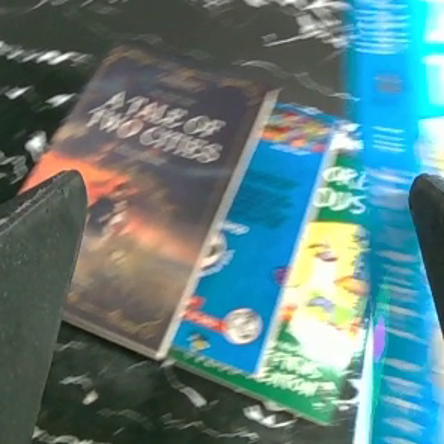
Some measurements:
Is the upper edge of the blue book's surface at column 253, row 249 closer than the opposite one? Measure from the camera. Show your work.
Normal (right, down, forward): [-0.12, -0.32, -0.94]
Result: No
